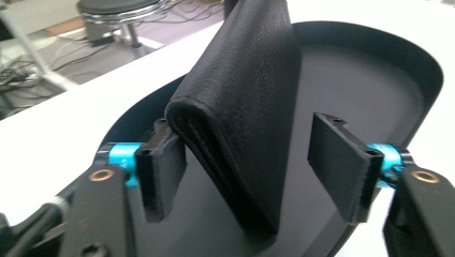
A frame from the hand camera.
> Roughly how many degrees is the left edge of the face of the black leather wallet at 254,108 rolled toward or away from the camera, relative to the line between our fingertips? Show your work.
Normal (right, down, forward): (0.88, -0.08, -0.47)
Line between the fingertips: (1.00, 0.00, 0.00)
Result: 61 degrees toward
